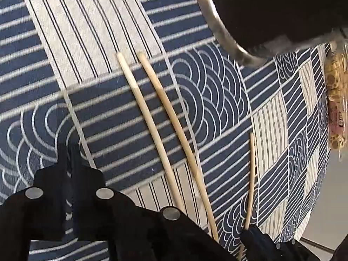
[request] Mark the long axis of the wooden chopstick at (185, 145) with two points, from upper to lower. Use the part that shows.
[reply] (138, 51) and (217, 242)
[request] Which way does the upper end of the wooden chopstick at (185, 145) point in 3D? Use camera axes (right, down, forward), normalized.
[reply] [-0.40, -0.83, -0.39]
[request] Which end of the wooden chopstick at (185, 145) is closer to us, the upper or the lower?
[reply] the upper end
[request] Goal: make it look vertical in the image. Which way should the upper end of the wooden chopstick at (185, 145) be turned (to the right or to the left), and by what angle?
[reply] turn it to the right by 22 degrees
